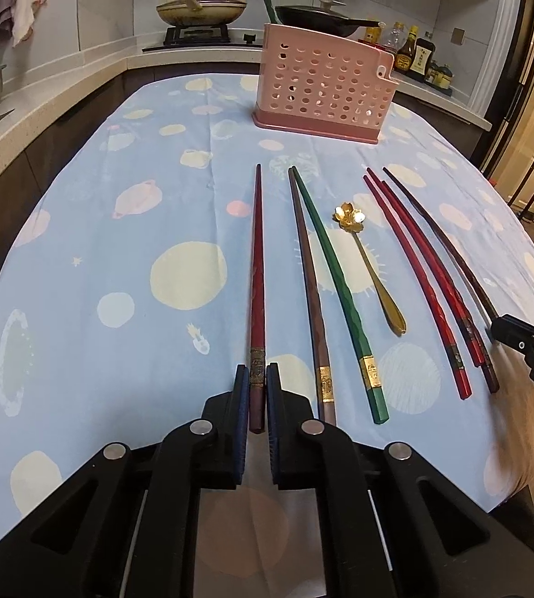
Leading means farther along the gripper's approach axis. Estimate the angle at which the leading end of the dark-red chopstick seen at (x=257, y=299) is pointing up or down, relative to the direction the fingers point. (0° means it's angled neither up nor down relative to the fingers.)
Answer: 40° up.
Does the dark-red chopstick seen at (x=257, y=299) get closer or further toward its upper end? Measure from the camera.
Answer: Further.
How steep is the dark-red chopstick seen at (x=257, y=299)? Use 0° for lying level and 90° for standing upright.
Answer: 2°.
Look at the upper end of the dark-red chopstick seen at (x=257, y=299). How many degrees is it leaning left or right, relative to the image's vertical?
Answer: 0°.
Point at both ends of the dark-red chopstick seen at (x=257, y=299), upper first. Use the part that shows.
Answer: (x=258, y=164) and (x=257, y=434)
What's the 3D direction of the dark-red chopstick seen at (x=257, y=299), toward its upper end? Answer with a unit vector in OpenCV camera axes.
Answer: (-0.02, -0.82, 0.57)
